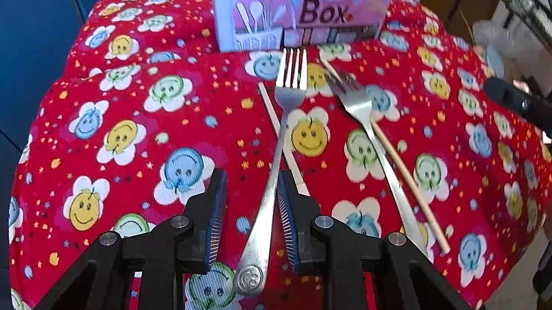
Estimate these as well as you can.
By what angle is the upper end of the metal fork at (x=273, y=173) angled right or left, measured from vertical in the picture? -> 12° right
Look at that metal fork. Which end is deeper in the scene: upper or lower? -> upper
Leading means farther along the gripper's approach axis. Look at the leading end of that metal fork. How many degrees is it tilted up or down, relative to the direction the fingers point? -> 36° up
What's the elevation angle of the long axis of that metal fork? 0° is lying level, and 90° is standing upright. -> 0°
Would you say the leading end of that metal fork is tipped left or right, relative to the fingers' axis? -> right
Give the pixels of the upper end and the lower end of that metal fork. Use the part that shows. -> (x=296, y=48) and (x=245, y=296)
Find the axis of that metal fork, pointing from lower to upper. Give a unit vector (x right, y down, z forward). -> x=0.17, y=-0.86, z=0.48
